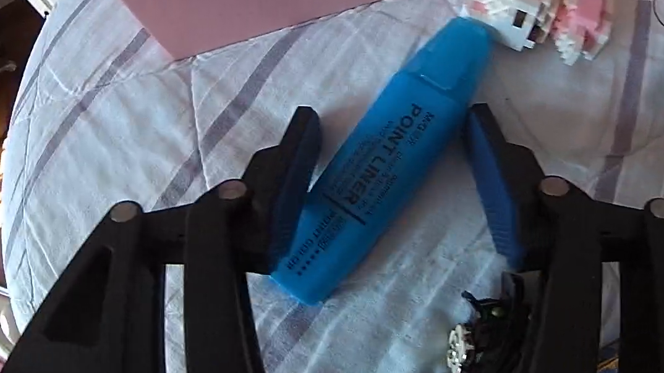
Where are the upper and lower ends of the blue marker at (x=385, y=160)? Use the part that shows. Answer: (x=475, y=19) and (x=289, y=293)
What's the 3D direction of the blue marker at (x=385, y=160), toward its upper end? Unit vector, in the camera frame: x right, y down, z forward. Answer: (0.58, -0.82, 0.02)
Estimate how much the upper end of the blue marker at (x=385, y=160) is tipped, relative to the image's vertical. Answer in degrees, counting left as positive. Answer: -34
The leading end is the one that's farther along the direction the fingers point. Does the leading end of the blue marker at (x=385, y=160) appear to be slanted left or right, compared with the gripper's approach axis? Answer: Right.
